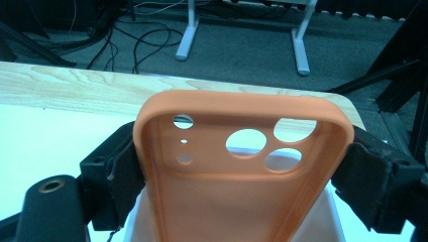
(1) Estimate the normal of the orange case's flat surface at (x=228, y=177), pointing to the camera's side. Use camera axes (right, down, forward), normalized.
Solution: (0.01, 0.53, -0.85)
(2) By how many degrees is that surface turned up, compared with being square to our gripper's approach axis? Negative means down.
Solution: -14
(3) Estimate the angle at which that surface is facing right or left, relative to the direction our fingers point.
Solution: 0 deg
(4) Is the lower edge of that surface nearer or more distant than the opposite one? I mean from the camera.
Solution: more distant
